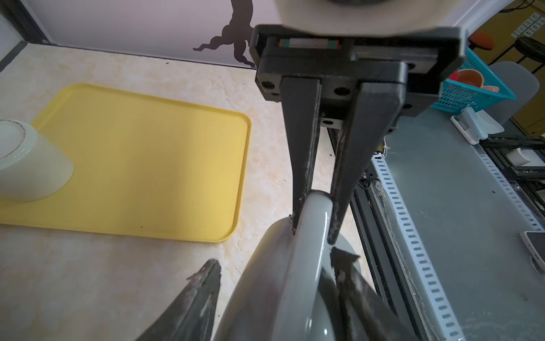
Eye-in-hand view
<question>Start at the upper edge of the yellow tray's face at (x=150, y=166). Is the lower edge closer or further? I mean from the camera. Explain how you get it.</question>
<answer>Normal (right, down, forward): (0.18, -0.49, -0.85)
Result: Closer</answer>
